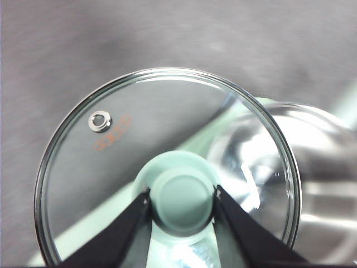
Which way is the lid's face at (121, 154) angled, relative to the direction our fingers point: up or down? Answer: Up
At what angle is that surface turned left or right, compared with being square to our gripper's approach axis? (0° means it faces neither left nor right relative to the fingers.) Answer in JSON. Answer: {"direction": "right", "degrees": 10}
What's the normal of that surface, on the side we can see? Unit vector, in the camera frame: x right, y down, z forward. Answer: [0.15, -0.03, -0.99]
